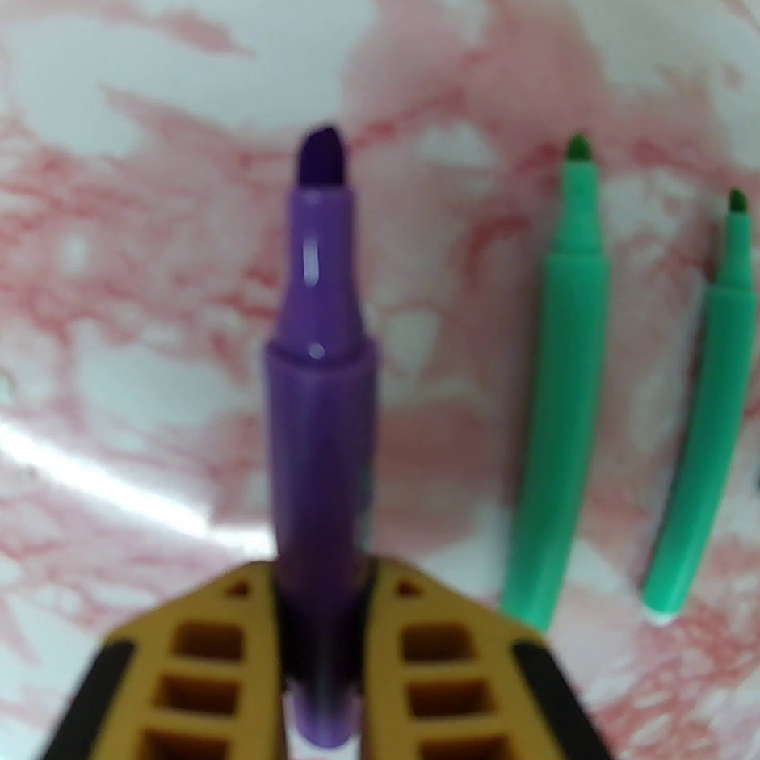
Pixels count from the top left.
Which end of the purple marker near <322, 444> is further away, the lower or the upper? Lower
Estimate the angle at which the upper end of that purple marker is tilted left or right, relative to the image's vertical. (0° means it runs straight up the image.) 1° left
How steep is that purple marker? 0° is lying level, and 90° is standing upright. 8°
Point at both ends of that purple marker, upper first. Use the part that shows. <320, 128> and <326, 747>
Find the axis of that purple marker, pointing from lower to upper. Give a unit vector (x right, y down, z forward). x=0.03, y=-0.93, z=-0.37
